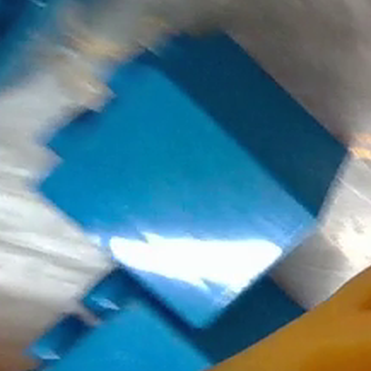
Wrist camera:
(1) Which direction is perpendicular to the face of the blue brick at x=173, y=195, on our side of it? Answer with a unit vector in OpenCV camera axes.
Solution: (-0.36, 0.39, -0.85)
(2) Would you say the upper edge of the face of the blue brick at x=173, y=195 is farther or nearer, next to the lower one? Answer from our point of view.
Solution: nearer
